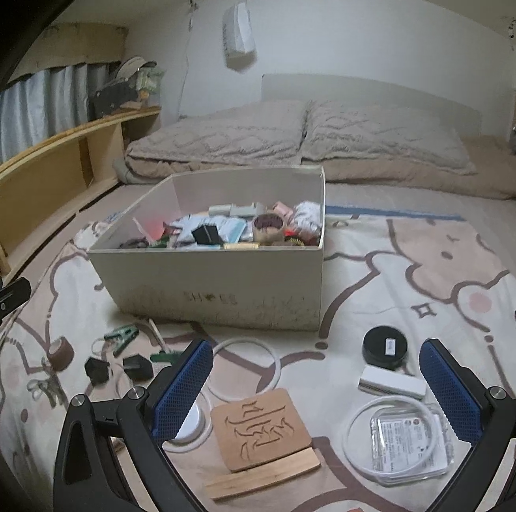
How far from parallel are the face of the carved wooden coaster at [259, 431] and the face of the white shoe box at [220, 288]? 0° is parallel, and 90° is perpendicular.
85 deg

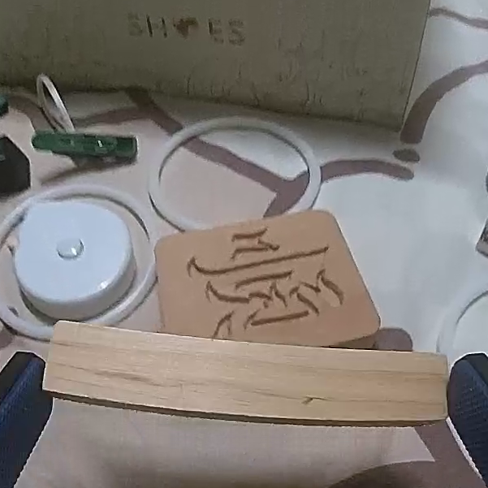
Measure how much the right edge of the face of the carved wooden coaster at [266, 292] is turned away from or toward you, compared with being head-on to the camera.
0 deg

